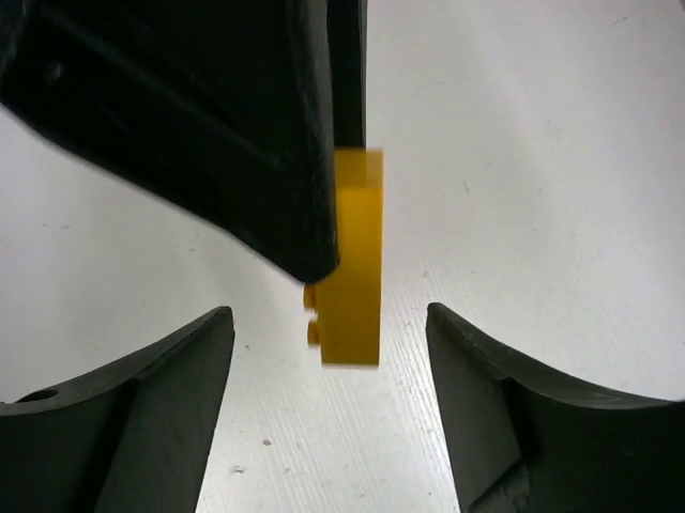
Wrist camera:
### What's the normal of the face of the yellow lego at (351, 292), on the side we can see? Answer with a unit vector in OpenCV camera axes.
x=0.05, y=0.54, z=-0.84

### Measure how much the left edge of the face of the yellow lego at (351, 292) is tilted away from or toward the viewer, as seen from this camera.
toward by 5°

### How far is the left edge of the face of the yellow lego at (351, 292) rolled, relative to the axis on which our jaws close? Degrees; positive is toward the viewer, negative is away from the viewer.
3

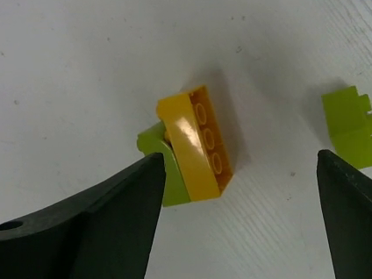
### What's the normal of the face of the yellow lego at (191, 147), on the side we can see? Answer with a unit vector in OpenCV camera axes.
x=-0.34, y=0.29, z=-0.89

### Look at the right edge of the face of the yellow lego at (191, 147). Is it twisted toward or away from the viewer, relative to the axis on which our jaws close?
toward

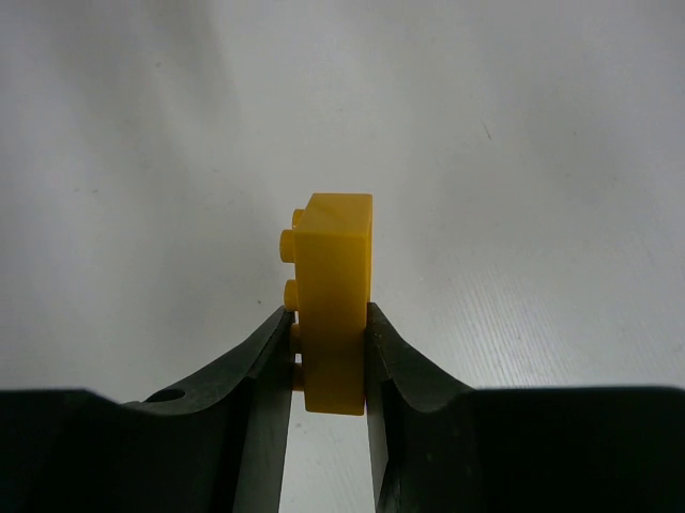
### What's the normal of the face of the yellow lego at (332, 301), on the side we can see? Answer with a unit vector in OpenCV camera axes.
x=-0.09, y=0.47, z=-0.88

